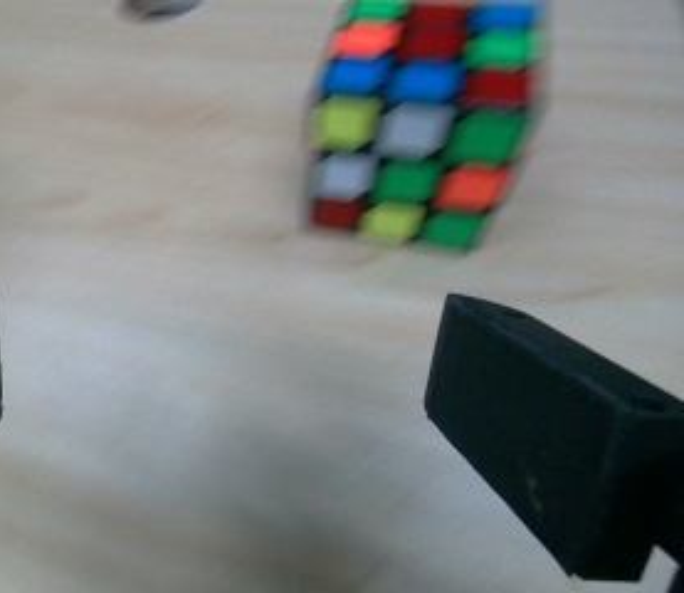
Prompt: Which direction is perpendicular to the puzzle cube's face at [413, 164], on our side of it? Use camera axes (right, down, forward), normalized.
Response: [-0.16, 0.70, -0.69]

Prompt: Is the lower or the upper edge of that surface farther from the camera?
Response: Lower.

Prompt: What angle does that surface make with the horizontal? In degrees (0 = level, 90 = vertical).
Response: 83 degrees.

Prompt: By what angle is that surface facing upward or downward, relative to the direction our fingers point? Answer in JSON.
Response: {"direction": "down", "degrees": 32}

